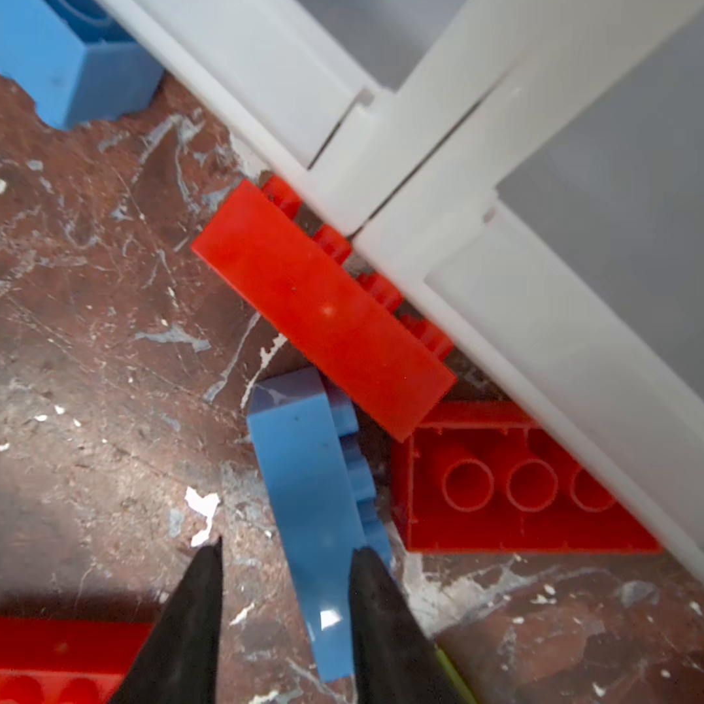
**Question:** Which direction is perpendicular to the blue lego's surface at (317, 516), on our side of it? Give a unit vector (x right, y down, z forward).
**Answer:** x=0.12, y=0.17, z=-0.98

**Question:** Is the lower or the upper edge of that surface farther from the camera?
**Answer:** lower

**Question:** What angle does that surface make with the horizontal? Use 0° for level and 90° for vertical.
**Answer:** 0 deg

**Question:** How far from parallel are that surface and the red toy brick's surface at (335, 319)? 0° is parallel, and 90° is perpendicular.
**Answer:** 1 deg

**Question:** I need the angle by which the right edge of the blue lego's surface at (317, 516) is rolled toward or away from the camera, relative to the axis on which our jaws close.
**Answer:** 3 deg toward

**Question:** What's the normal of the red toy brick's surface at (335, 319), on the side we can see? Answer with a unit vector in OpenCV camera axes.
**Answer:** x=0.14, y=0.16, z=-0.98

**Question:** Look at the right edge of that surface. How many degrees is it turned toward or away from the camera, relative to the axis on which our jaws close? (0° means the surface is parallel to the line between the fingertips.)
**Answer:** 1 deg toward

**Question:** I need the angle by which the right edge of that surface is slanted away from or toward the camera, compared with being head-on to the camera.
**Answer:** 6 deg away

